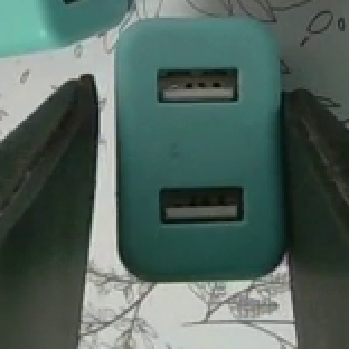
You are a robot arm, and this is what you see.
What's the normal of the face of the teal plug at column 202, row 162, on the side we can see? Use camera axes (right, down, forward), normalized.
x=0.02, y=0.15, z=-0.99
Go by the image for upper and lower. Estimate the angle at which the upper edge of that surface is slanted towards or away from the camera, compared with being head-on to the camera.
8 degrees towards.
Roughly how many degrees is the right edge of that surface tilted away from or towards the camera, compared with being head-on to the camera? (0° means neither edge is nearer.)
3 degrees away.
